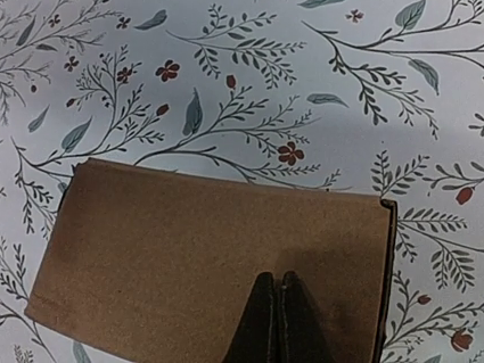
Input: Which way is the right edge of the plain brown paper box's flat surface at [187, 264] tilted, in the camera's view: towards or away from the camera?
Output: Towards
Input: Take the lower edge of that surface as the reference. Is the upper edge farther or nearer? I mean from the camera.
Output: Farther
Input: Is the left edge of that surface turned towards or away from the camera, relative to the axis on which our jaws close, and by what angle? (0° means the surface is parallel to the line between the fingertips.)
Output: Away by 7 degrees
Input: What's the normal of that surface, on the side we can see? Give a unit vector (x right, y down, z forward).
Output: x=-0.20, y=-0.34, z=-0.92
